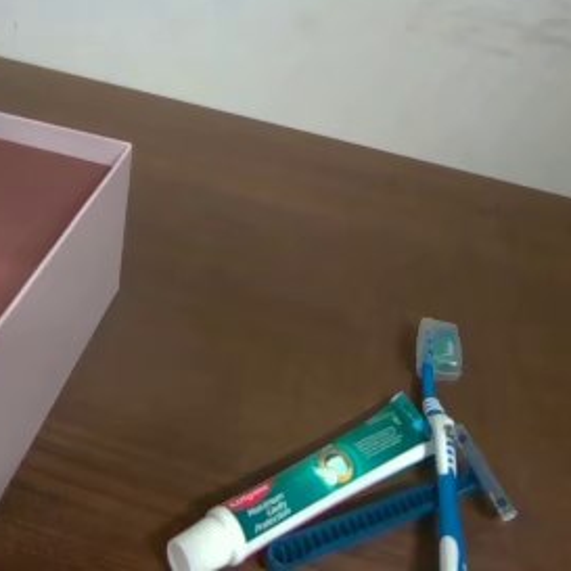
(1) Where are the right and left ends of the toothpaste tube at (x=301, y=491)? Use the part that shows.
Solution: (x=427, y=425) and (x=168, y=560)
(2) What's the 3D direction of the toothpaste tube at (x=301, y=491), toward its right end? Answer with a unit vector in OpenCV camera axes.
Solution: (0.74, -0.19, 0.65)
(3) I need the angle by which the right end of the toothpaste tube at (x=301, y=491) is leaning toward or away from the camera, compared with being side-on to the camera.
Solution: Away from the camera by 37 degrees
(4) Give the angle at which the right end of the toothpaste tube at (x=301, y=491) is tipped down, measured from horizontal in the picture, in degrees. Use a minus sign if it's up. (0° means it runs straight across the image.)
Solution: -28
